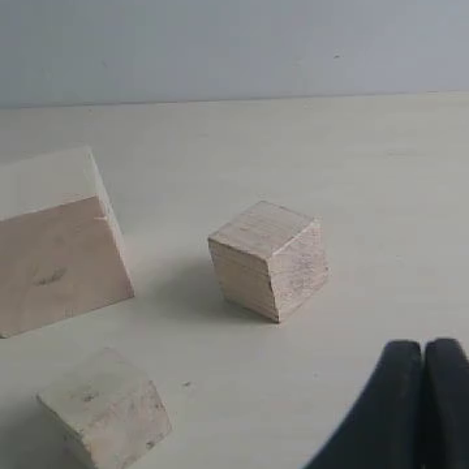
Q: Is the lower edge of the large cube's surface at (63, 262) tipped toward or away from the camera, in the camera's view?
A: Away
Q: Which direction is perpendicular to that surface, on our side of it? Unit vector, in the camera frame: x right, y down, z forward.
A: x=0.22, y=0.50, z=-0.83
